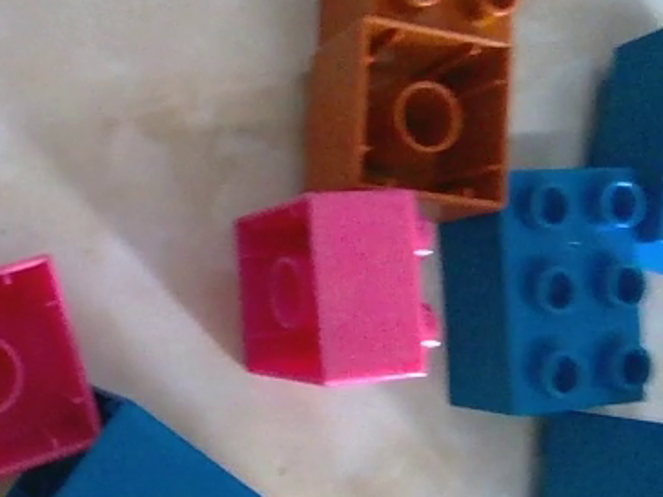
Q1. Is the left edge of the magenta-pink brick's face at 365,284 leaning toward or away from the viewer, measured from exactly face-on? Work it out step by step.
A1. Normal (right, down, forward): [0.46, -0.10, -0.88]
Result: toward the viewer

